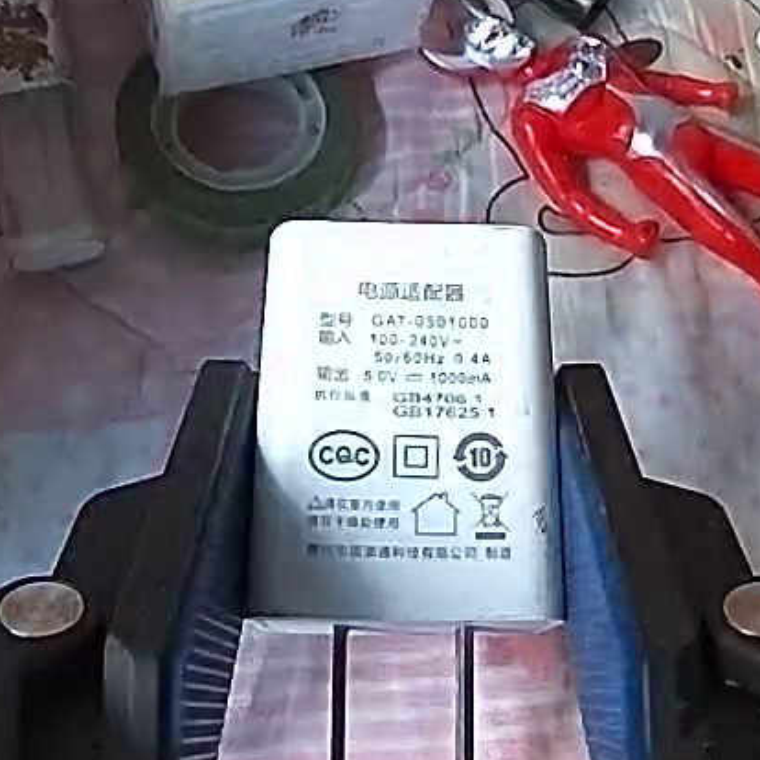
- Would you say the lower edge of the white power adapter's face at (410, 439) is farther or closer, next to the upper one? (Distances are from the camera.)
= closer
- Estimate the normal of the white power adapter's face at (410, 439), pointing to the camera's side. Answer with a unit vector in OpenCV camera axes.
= (-0.01, -0.25, -0.97)
